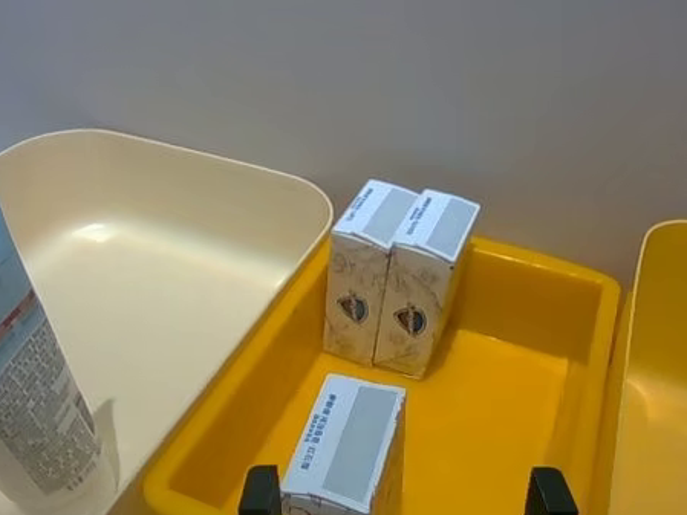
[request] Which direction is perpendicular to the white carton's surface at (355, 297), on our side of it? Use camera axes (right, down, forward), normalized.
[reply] [-0.37, 0.55, -0.75]
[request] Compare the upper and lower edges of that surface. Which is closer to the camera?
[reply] Upper
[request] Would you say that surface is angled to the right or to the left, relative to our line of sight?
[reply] Left
